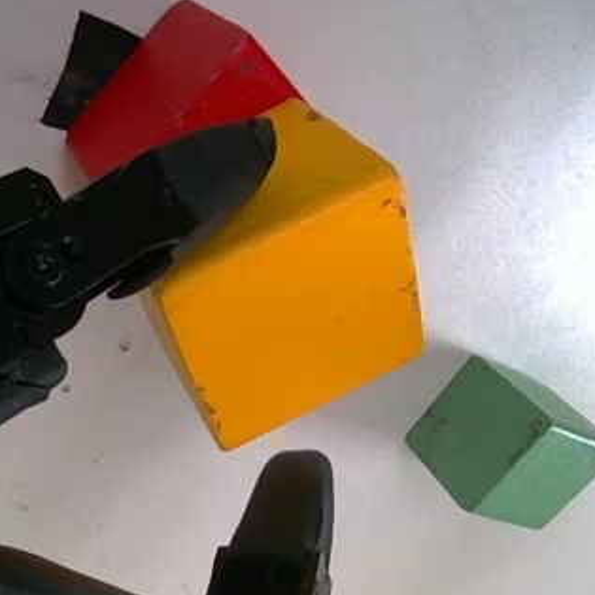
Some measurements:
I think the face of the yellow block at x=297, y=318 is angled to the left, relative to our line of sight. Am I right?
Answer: No.
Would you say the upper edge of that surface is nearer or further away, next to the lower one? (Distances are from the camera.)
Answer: Nearer.
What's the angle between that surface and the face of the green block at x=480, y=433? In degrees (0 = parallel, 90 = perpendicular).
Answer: 87°.
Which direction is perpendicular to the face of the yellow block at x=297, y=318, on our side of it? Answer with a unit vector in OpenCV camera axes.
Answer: x=0.43, y=0.45, z=-0.78
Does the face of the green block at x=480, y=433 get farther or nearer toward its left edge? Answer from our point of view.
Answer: Farther.
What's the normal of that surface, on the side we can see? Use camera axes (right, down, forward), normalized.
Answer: x=-0.72, y=-0.29, z=-0.63
